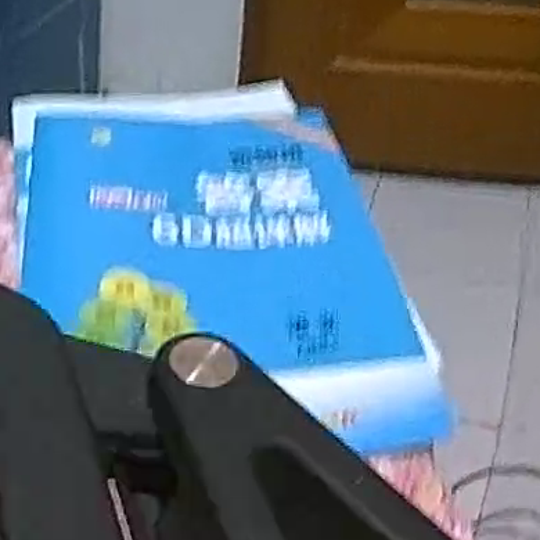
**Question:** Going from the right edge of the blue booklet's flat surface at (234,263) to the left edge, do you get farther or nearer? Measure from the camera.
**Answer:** Nearer.

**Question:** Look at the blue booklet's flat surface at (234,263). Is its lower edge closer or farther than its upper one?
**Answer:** Closer.

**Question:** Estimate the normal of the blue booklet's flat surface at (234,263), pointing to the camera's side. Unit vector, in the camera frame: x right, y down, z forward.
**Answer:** [0.19, -0.77, -0.61]

